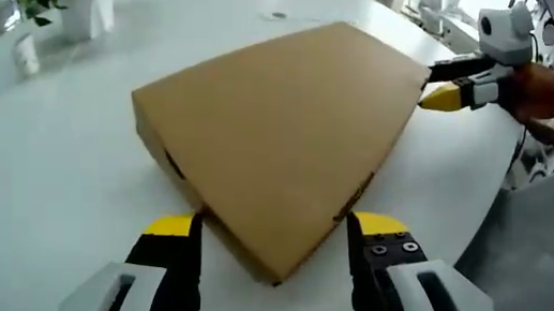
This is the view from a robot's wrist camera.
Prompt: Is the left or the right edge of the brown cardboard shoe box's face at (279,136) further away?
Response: Right.

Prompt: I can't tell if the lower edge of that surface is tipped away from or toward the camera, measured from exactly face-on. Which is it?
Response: Toward.

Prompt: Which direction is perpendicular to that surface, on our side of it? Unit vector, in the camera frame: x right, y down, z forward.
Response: [0.18, -0.53, -0.83]

